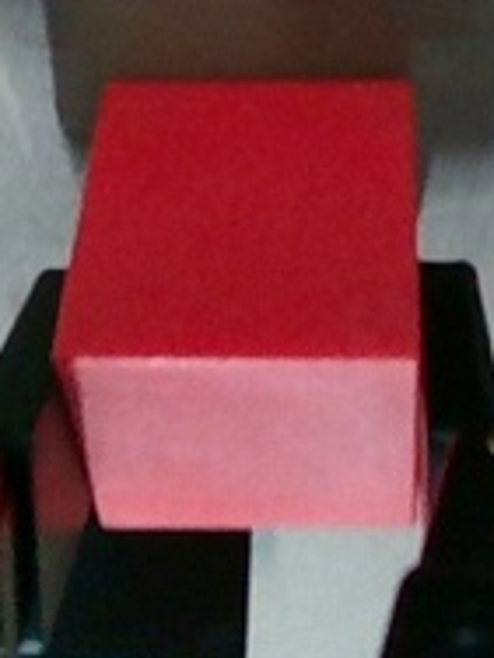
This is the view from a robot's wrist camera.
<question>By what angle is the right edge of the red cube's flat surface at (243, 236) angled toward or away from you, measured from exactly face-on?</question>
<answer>toward by 5°</answer>
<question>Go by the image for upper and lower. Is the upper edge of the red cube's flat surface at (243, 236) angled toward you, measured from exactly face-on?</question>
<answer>no</answer>
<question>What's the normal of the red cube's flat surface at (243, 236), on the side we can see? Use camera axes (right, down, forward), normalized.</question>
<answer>[-0.06, -0.54, -0.84]</answer>
